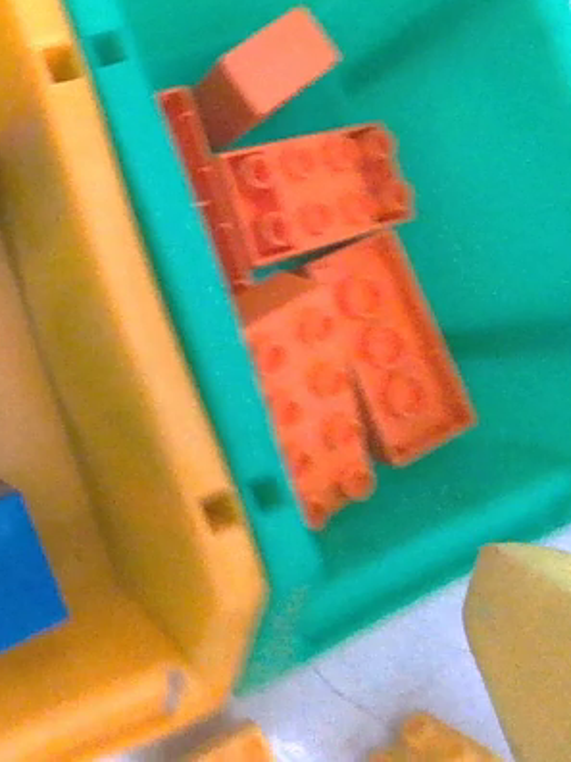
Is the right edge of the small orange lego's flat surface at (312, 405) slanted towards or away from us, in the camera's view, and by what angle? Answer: 44° away
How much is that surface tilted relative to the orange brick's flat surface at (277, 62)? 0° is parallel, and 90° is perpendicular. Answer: 23°
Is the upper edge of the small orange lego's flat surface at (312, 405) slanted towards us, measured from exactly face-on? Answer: Yes
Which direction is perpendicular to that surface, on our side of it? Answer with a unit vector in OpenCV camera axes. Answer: (0.64, 0.25, -0.72)
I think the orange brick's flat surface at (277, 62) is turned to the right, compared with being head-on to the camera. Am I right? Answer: Yes
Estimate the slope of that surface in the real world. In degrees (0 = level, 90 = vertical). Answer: 1°
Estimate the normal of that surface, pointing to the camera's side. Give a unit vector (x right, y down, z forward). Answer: (0.46, -0.06, -0.89)
